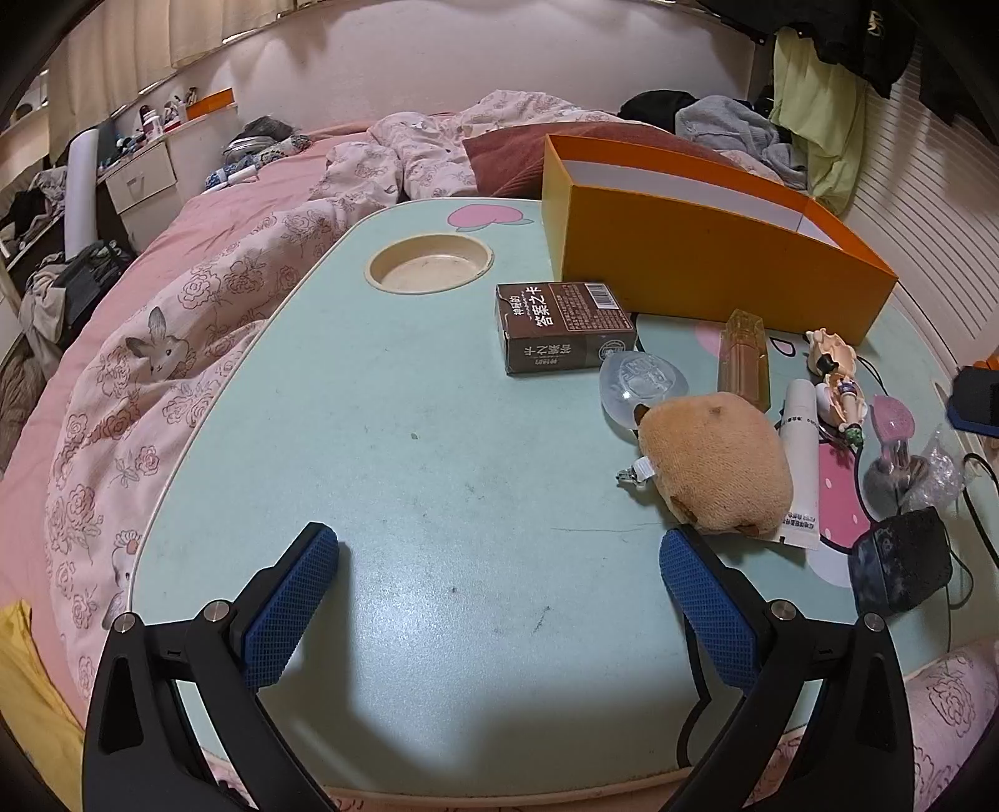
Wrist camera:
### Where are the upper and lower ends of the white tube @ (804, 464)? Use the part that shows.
(795, 379) and (803, 549)

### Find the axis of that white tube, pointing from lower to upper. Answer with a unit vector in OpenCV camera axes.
(0.41, -0.72, 0.56)

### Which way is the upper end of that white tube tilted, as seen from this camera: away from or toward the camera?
Away.

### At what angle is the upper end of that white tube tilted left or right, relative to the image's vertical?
2 deg left.

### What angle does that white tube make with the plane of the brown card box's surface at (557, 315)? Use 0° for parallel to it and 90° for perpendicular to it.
0 deg.

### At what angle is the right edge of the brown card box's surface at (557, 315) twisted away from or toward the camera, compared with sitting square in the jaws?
0 deg.

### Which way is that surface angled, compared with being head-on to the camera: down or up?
Up.

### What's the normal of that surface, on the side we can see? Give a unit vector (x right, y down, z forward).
(0.02, -0.61, -0.79)

